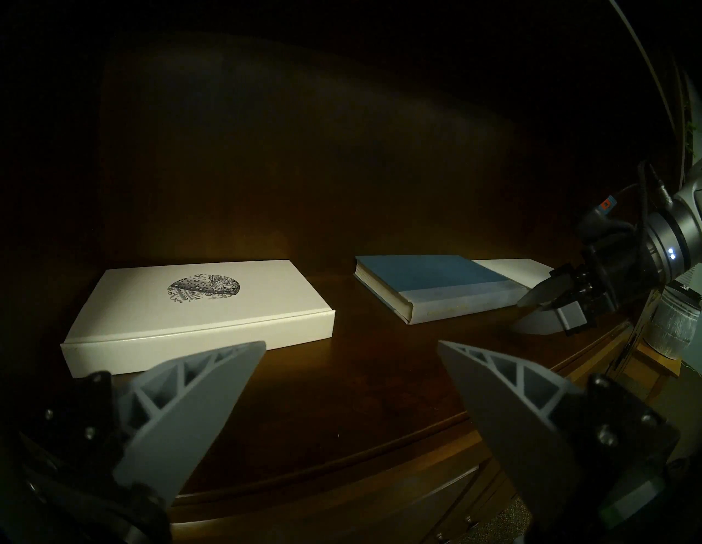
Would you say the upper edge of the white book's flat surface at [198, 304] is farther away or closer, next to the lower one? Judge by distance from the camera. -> farther away
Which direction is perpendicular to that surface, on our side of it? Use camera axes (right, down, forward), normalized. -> x=0.14, y=-0.92, z=-0.36
